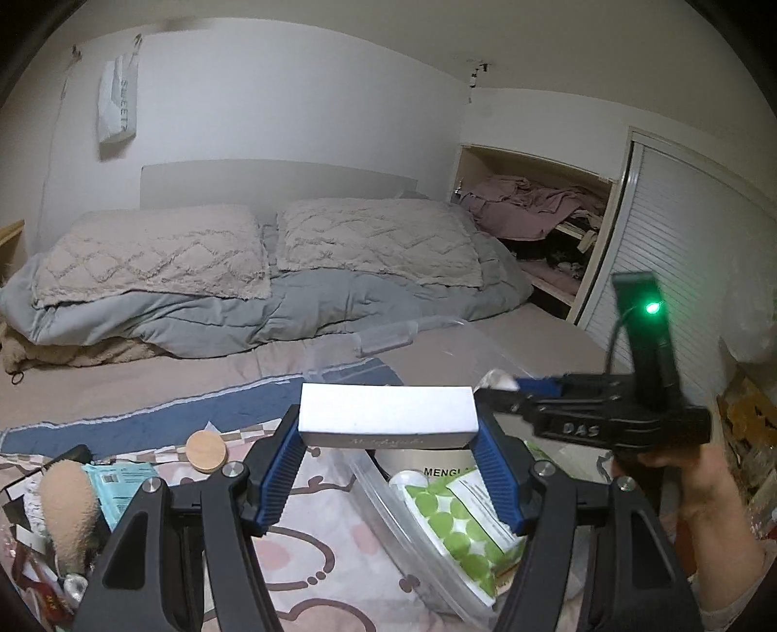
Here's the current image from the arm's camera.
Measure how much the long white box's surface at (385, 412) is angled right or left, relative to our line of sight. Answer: 4° right
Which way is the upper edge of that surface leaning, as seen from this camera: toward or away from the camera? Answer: Away
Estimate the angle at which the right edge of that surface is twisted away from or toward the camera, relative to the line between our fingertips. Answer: 3° away
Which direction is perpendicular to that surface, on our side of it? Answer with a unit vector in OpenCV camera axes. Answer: (0.07, -0.68, -0.73)
